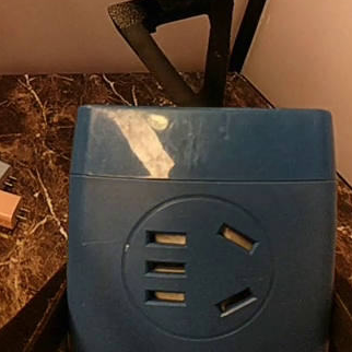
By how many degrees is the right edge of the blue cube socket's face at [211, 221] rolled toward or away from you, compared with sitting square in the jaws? Toward me by 1°
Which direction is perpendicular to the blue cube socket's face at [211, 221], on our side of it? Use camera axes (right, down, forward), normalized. [-0.08, 0.02, -1.00]
